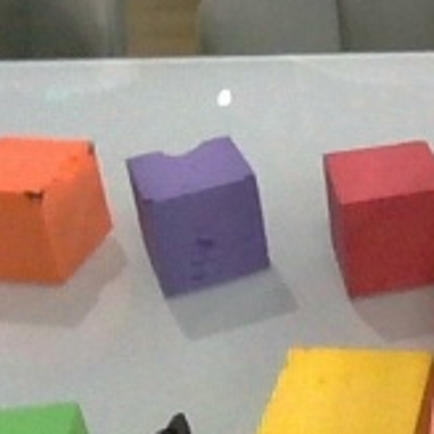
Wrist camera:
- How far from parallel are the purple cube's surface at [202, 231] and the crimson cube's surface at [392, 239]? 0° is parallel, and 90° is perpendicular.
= 13 degrees.
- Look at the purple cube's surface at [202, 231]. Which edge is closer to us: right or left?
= Left.
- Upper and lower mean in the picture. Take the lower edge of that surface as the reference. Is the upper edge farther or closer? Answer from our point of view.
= Closer.
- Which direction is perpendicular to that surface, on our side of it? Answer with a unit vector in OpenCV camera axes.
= (0.25, 0.51, -0.82)
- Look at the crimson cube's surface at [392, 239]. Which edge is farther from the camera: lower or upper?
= Lower.
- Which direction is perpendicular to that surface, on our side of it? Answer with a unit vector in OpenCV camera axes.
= (0.03, 0.53, -0.85)
